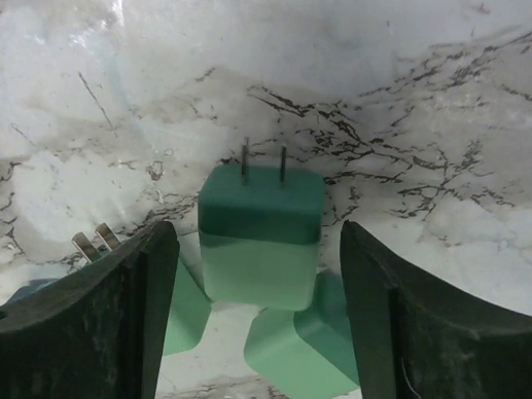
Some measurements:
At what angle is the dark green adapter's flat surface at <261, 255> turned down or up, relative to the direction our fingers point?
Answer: 21° up
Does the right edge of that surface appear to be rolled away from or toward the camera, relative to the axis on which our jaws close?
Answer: toward
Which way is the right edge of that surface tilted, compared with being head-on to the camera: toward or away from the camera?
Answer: toward
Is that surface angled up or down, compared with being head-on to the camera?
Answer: down
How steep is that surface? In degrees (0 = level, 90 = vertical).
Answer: 1°
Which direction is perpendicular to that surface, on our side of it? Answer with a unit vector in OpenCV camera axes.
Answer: (-0.19, 0.53, -0.83)
